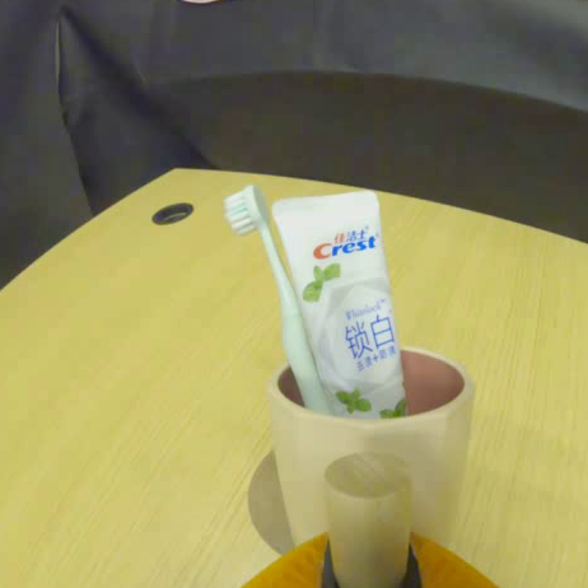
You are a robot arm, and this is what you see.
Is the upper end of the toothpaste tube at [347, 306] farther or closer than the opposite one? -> closer
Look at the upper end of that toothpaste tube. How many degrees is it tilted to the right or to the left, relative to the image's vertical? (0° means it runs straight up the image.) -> to the left by 13°
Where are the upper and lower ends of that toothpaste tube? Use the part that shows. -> [322, 191] and [373, 421]
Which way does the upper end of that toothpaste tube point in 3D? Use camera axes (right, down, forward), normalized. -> [-0.23, -0.95, -0.21]
